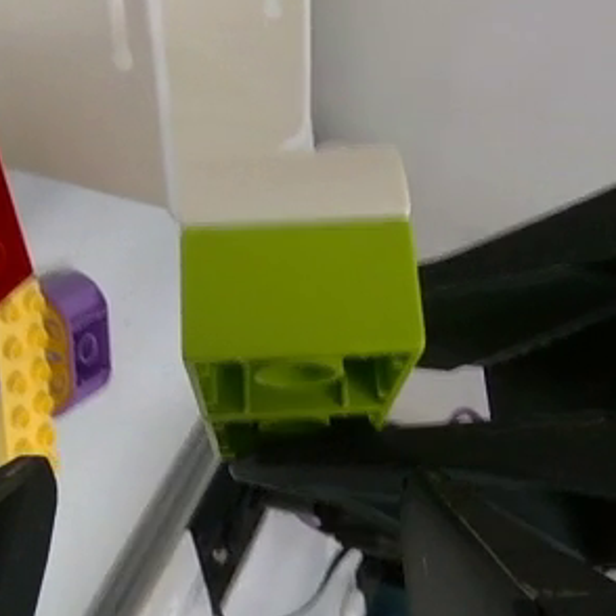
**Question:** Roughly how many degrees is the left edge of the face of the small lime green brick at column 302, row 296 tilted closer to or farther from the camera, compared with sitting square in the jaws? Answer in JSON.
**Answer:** {"direction": "farther", "degrees": 2}

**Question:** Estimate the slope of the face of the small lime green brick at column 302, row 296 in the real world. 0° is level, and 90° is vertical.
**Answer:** 74 degrees.

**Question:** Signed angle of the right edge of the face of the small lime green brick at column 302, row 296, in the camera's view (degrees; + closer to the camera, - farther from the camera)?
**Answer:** -1

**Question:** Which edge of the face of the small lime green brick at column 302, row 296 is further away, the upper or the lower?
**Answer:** The upper edge.

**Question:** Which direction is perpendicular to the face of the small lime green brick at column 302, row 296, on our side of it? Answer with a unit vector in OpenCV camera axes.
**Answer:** x=0.02, y=-0.35, z=-0.94

